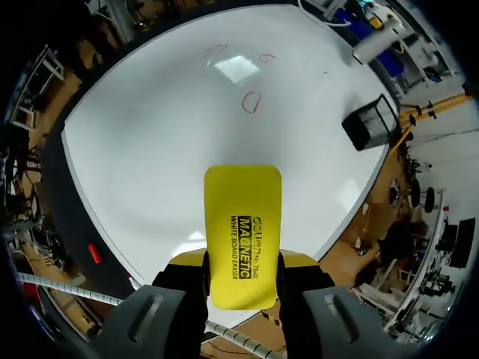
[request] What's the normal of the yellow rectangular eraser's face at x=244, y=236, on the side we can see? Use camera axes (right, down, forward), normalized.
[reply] x=0.02, y=-0.11, z=-0.99
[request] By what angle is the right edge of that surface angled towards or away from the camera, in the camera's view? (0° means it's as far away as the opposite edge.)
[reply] 3° away
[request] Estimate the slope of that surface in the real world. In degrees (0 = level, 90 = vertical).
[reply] 7°
